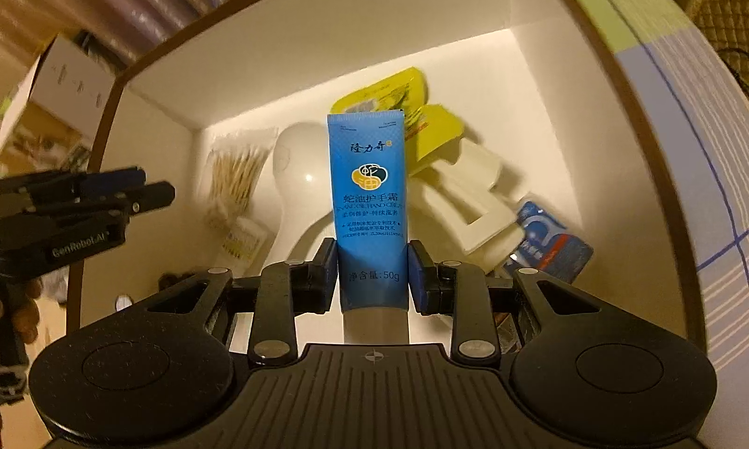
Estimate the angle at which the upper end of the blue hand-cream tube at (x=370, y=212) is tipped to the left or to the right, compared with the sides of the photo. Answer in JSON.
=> {"direction": "left", "degrees": 3}
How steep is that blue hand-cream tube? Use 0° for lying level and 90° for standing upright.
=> 15°
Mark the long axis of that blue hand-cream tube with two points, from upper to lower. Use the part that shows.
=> (x=364, y=111) and (x=376, y=311)
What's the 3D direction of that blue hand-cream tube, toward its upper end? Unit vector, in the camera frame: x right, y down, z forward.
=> x=-0.06, y=-1.00, z=-0.02
